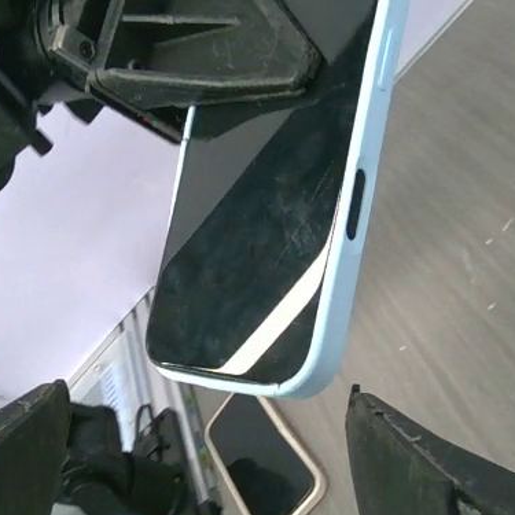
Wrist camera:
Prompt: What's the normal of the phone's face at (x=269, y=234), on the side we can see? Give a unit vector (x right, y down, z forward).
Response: (-0.67, -0.30, -0.68)

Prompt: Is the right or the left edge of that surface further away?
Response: Left.

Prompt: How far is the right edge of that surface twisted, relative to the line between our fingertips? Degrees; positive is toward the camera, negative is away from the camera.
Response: 46

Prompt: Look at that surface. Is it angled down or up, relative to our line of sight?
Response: Up.

